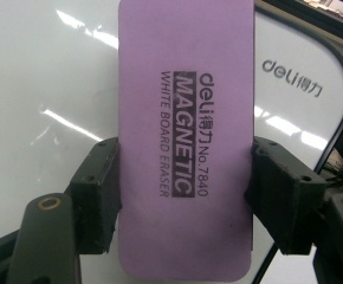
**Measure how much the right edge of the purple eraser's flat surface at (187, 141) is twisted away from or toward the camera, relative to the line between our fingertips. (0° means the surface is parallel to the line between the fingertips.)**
Toward the camera by 4 degrees

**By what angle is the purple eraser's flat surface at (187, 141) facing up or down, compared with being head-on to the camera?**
Down by 5 degrees

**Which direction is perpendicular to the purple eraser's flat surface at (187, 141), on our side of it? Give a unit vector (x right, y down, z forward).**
x=-0.02, y=0.09, z=-1.00

